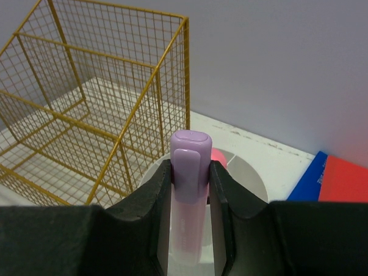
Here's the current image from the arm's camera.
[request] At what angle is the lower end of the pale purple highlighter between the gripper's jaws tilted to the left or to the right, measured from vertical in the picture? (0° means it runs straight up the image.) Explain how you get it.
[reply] Ends: lower x=184, y=264; upper x=193, y=130
Result: to the left by 4 deg
